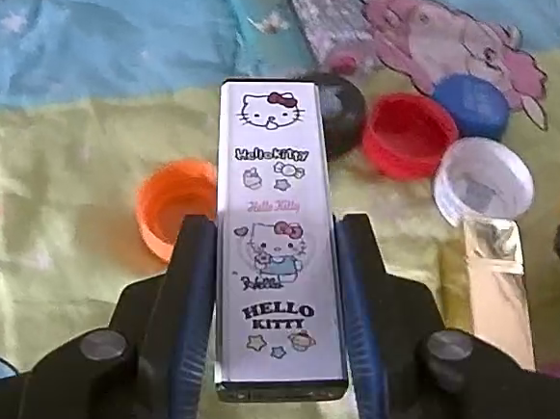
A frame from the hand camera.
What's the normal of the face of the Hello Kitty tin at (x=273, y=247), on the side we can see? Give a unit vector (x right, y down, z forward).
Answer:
x=0.07, y=-0.46, z=-0.89
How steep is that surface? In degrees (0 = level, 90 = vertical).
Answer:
8°
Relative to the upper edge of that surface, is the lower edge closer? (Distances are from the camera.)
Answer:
yes
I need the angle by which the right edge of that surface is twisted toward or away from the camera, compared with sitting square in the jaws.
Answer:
away by 3°
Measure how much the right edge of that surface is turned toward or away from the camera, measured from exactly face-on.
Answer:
away by 4°
